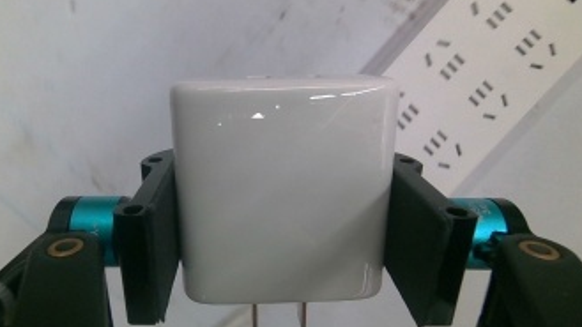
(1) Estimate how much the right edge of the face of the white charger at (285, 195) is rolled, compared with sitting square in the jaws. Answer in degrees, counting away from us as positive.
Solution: 2
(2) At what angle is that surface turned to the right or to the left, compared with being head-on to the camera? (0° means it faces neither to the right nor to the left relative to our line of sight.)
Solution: 8° to the right
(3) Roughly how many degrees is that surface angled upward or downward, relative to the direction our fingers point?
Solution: 1° upward
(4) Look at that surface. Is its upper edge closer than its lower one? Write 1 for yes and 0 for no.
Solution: 1
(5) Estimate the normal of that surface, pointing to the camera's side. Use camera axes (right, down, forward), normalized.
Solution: [0.15, 0.26, -0.96]
